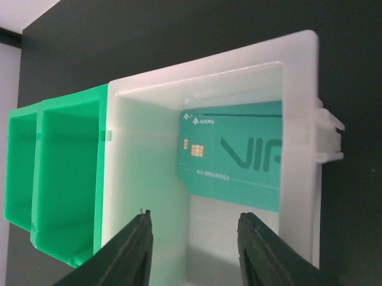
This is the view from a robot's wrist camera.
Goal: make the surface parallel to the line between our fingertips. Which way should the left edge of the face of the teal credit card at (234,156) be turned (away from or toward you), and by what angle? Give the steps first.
Normal (right, down, forward): [-0.63, -0.01, -0.77]
Line between the fingertips: [1.00, -0.01, -0.01]
Result: turn it 39 degrees toward me
